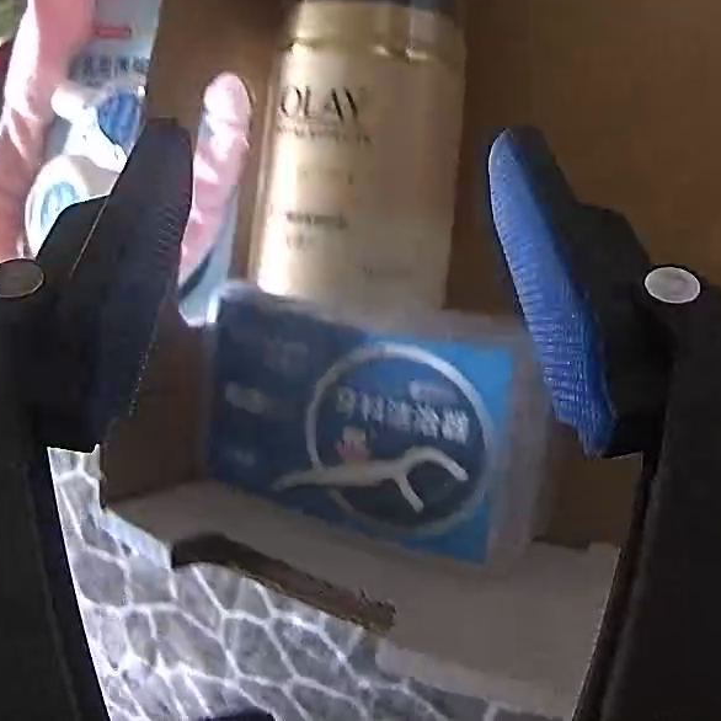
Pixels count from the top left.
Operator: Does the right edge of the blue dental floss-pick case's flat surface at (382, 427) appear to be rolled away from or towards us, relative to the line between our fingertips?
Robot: Towards.
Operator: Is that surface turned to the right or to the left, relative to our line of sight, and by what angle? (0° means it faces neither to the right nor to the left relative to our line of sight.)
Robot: Left by 28 degrees.
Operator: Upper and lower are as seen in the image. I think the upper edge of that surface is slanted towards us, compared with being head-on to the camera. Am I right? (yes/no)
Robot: Yes.
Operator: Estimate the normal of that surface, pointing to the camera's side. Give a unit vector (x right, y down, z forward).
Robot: (-0.49, 0.13, -0.86)
